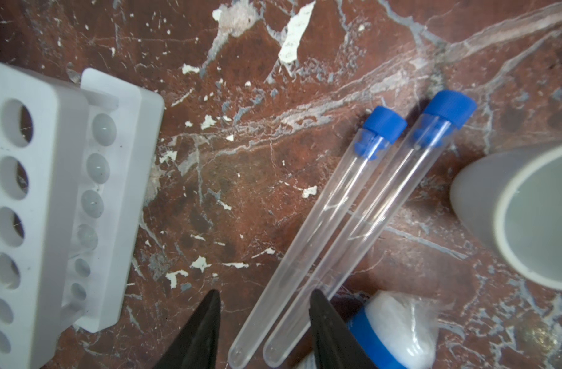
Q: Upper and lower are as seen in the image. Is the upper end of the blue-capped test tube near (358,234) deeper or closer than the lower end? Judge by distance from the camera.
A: closer
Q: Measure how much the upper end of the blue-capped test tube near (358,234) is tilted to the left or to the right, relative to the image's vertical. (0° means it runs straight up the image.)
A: 36° to the right
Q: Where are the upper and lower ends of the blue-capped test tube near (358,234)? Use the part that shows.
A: (461,93) and (265,361)
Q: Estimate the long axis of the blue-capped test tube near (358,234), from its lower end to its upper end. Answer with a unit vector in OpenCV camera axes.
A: (0.51, -0.83, -0.22)
